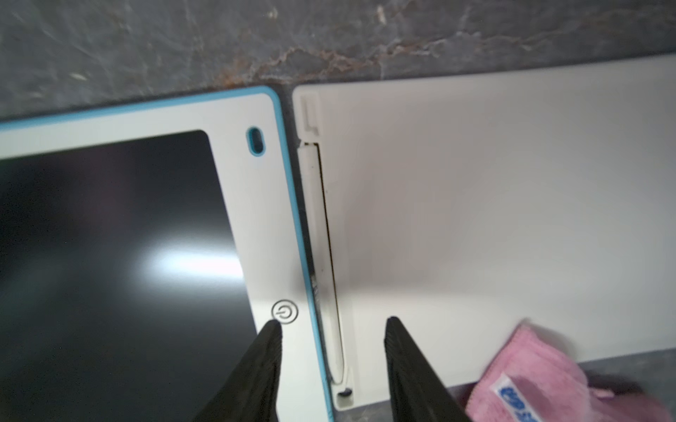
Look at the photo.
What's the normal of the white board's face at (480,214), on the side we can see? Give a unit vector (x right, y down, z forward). x=0.09, y=0.28, z=-0.96
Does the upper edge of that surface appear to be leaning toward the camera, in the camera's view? Yes.
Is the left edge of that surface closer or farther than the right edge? Closer.
